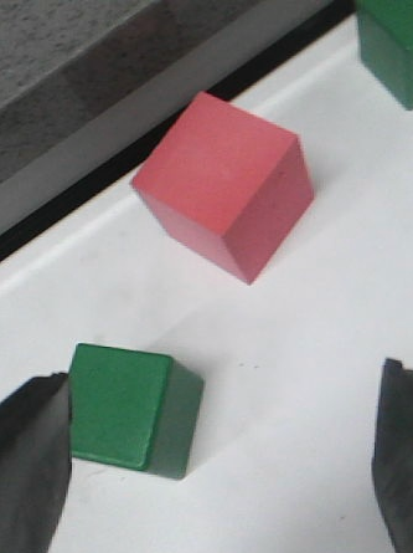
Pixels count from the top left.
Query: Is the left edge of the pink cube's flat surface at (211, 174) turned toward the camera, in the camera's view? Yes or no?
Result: no
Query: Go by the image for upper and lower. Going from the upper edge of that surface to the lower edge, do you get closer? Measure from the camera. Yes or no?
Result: yes
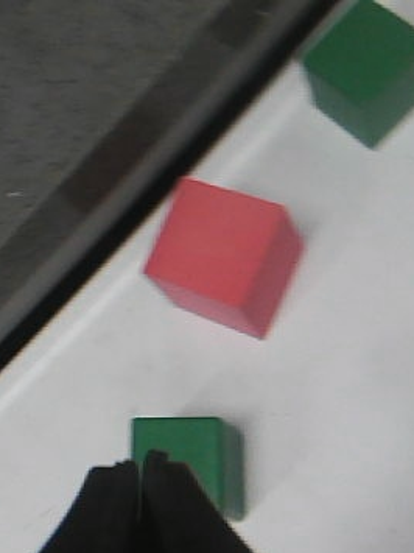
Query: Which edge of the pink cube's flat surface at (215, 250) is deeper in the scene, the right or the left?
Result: left
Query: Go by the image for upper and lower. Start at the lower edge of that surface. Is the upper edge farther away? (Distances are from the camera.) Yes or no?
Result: yes
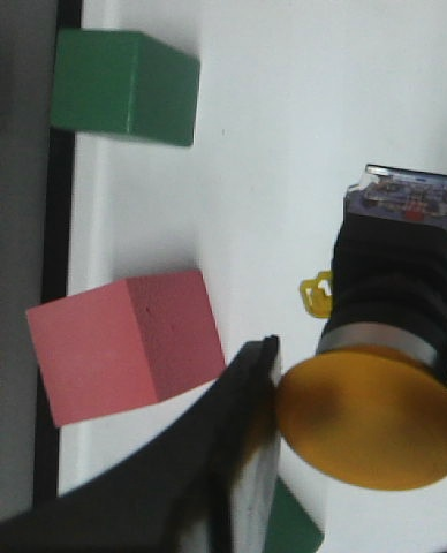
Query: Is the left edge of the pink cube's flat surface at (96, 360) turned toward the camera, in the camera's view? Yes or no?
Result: no
